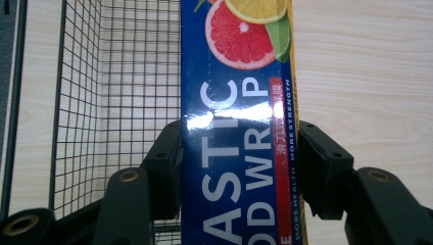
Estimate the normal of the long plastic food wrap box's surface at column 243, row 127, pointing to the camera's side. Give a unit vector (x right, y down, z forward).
x=0.01, y=-0.17, z=-0.99

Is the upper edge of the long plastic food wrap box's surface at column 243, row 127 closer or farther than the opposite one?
farther

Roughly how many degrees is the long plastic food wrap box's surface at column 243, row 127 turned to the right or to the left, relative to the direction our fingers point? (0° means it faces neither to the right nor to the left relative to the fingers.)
0 degrees

